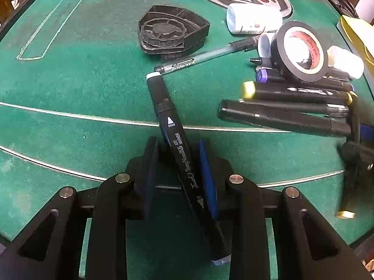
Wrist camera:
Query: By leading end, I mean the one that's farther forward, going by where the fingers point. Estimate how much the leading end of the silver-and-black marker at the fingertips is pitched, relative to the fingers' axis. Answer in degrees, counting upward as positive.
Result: 43
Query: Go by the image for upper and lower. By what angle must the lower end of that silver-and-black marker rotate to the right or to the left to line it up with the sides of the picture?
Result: turn it to the left by 20°
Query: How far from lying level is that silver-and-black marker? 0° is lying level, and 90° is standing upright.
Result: 0°
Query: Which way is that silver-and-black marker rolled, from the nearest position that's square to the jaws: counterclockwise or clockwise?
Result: counterclockwise
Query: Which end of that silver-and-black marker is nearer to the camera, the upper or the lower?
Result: the lower end
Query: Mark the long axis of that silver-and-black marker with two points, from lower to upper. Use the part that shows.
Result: [223, 263] and [152, 72]
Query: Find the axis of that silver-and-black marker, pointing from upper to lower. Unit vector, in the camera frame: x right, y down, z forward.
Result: [0.34, 0.90, -0.27]
